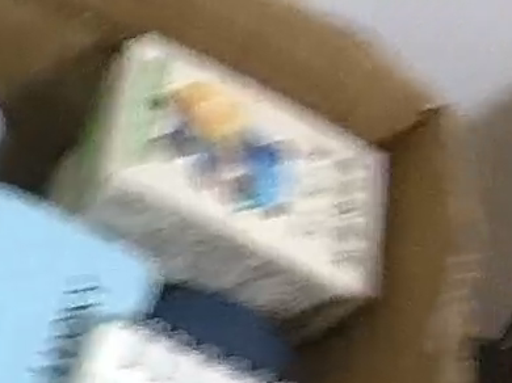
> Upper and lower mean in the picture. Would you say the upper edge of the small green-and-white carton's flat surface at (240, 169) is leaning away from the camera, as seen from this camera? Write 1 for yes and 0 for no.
1
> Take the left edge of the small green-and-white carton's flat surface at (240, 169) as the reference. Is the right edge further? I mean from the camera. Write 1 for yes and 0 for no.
1
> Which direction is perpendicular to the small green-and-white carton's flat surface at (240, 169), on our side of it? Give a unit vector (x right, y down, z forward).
[0.49, -0.43, -0.76]
